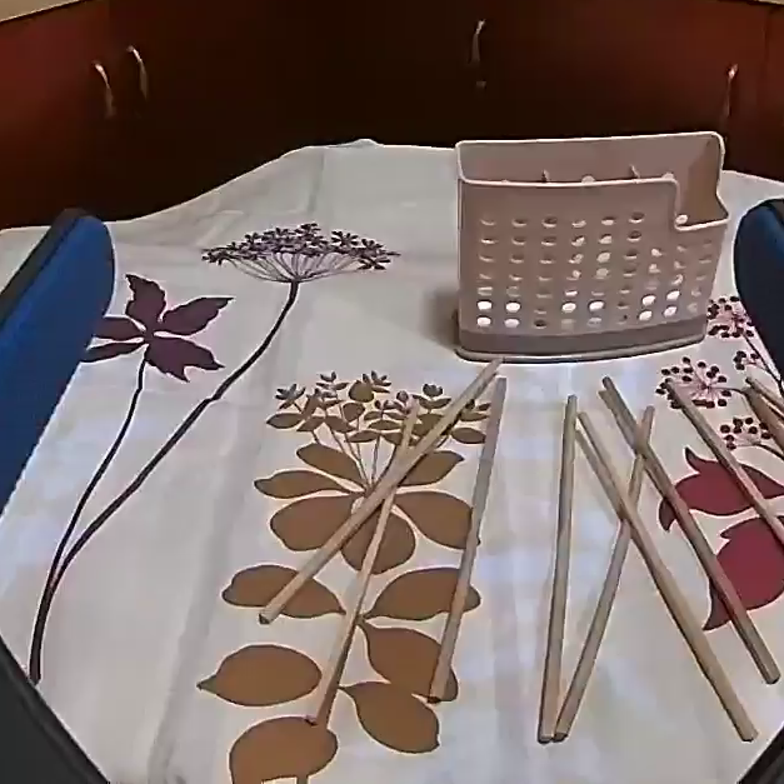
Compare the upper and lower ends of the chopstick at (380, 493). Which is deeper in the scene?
upper
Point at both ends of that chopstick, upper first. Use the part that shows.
(496, 359) and (256, 618)
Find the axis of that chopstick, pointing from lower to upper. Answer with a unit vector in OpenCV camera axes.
(0.55, -0.59, 0.58)
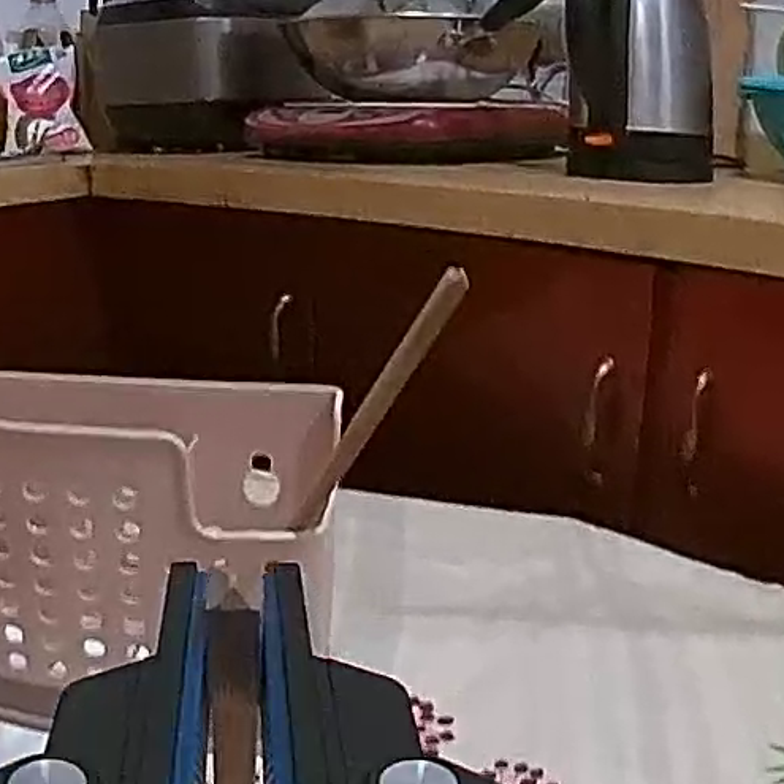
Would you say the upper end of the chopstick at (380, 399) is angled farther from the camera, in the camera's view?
no
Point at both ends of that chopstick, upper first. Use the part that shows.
(462, 269) and (296, 529)
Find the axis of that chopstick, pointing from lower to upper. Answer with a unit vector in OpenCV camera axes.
(0.46, -0.71, -0.54)
